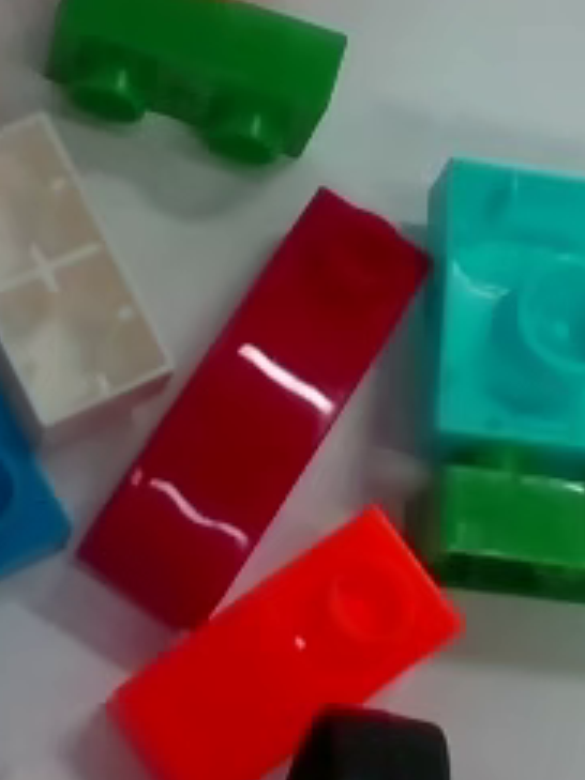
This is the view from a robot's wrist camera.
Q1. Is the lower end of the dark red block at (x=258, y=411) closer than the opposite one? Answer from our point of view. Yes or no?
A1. Yes.

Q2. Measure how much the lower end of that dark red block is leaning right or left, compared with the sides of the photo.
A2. Left by 31 degrees.

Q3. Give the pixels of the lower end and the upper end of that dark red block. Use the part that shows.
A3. (x=140, y=605) and (x=377, y=216)

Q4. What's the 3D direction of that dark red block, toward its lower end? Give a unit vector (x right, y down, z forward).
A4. [-0.49, 0.81, -0.33]

